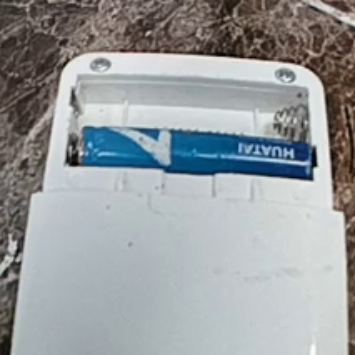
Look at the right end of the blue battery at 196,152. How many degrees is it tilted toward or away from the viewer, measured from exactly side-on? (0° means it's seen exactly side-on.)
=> Away by 2°
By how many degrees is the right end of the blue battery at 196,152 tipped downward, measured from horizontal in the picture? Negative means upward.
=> 4
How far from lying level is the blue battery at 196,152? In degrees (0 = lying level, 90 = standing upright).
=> 11°
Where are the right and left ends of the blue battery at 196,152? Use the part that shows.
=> 313,163 and 79,147
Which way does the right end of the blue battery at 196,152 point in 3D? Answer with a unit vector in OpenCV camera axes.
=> (1.00, 0.06, 0.00)
